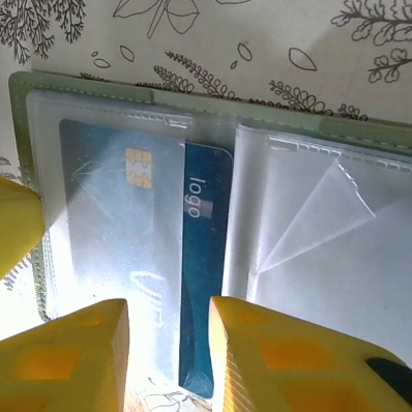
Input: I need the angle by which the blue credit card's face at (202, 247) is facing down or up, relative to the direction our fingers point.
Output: up by 5 degrees
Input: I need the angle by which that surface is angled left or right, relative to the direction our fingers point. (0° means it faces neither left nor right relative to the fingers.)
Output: left by 35 degrees
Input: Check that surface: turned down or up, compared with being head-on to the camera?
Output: down
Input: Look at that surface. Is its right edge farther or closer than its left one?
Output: closer
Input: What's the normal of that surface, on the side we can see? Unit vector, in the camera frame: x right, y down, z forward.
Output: [-0.48, 0.37, -0.79]
